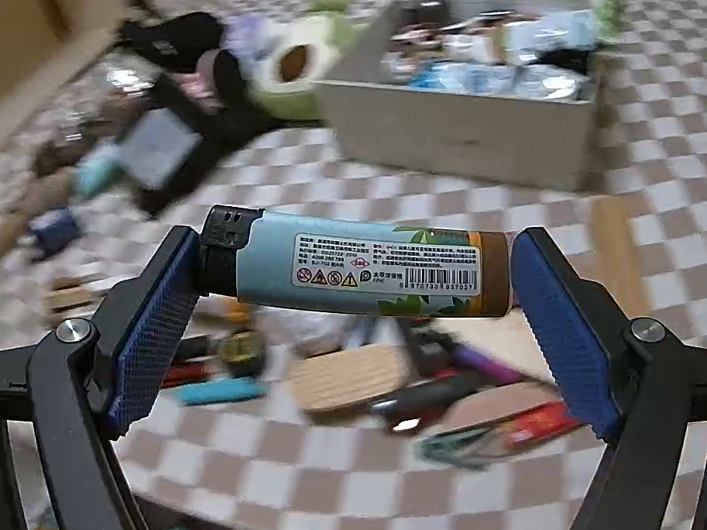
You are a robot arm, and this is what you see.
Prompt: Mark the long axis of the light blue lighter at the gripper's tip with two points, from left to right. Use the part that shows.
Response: (199,247) and (515,278)

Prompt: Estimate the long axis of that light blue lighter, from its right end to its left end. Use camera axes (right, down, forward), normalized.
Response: (-0.99, -0.10, -0.12)

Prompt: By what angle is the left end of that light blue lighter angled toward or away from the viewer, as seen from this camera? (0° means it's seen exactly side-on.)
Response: 8 deg toward

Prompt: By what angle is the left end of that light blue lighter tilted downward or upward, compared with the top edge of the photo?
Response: 5 deg up

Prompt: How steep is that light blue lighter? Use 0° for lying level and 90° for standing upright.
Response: 22 deg

